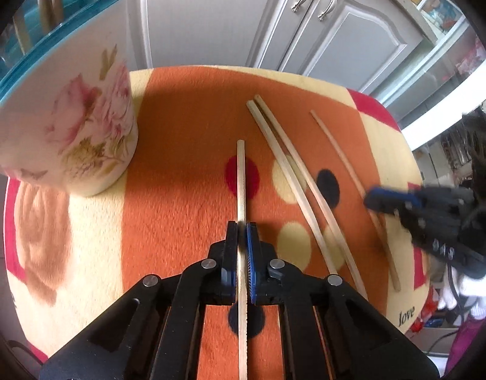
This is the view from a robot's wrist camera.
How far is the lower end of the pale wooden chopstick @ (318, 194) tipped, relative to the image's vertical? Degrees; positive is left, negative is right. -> -28
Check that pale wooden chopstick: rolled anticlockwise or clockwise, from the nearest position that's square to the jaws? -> anticlockwise
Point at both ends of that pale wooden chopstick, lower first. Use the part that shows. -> (365, 300) and (254, 95)
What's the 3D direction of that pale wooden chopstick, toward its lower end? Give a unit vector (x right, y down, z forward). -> x=0.48, y=0.87, z=-0.13
